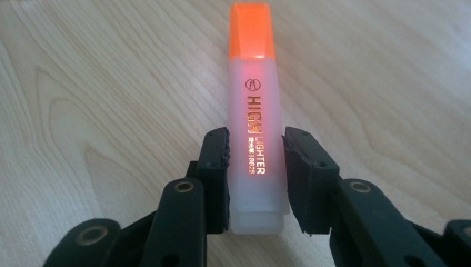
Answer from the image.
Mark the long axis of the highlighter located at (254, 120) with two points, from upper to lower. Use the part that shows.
(252, 2) and (256, 233)
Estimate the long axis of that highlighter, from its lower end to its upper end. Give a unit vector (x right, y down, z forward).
x=0.01, y=-0.94, z=0.34
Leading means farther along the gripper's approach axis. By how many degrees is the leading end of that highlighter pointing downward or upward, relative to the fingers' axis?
52 degrees up
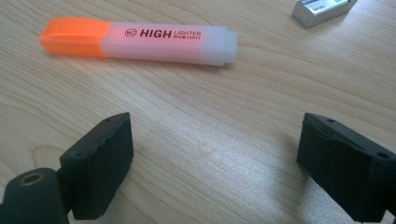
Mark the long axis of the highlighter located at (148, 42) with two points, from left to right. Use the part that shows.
(39, 34) and (237, 48)
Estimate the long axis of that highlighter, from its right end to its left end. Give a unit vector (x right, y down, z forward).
x=-0.99, y=-0.09, z=0.06
